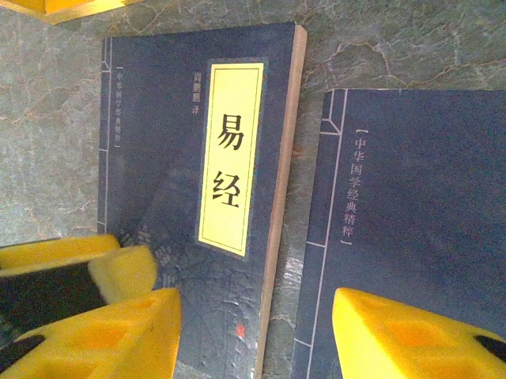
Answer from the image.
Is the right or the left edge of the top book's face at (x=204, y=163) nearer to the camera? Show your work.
Normal (right, down, forward): x=-0.53, y=0.10, z=-0.84
Result: Right
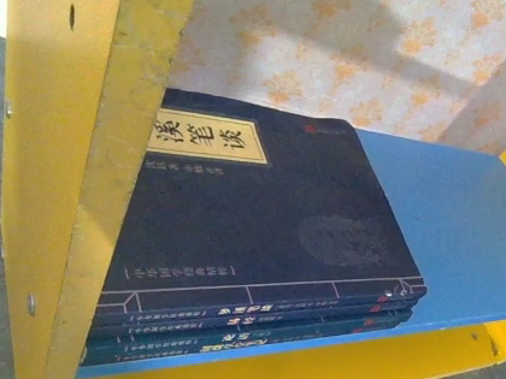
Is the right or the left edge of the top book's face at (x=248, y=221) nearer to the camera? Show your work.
Normal (right, down, forward): x=0.41, y=-0.64, z=-0.65
Result: Left
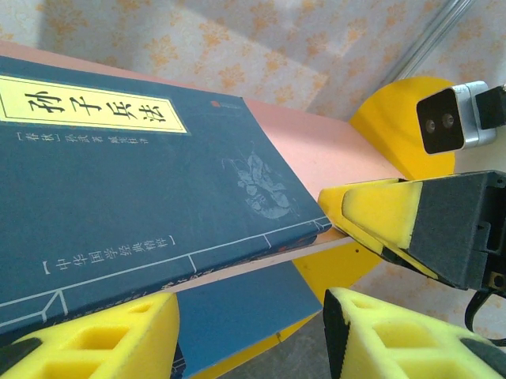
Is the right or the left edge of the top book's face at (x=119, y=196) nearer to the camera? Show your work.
Normal (right, down, forward): x=0.53, y=-0.60, z=-0.60
Result: Left
